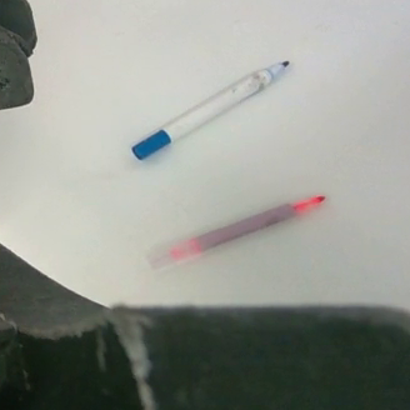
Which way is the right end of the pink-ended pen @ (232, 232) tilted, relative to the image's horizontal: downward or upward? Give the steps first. Ends: right (325, 197); left (150, 263)
Result: Up
